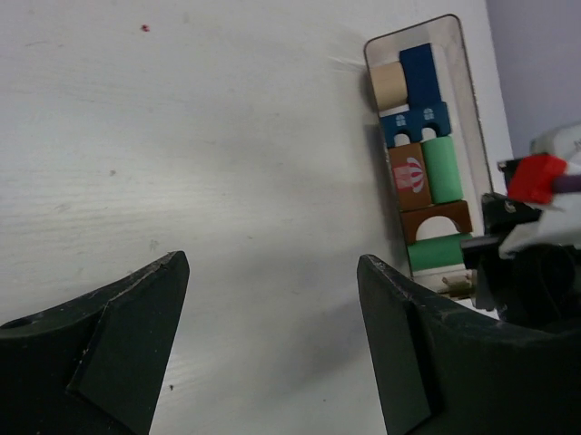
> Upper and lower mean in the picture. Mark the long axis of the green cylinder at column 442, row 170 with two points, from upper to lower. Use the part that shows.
column 436, row 138 and column 448, row 202
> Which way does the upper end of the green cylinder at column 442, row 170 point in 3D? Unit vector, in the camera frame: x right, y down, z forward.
x=-0.20, y=-0.98, z=-0.05
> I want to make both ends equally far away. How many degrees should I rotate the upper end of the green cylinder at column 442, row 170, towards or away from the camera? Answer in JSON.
{"turn": "none", "degrees": 0}
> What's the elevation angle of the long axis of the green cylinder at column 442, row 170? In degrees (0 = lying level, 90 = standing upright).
1 degree
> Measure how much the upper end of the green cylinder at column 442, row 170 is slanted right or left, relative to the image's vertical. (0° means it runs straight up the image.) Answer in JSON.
{"direction": "left", "degrees": 10}
